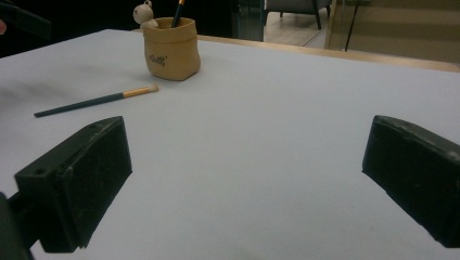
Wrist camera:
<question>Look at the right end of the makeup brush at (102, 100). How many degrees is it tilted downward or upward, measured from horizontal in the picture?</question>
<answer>13 degrees upward</answer>
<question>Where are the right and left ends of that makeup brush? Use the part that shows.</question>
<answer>(158, 87) and (34, 115)</answer>
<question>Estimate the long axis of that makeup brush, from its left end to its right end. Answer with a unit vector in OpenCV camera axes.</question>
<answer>x=0.92, y=-0.28, z=0.27</answer>
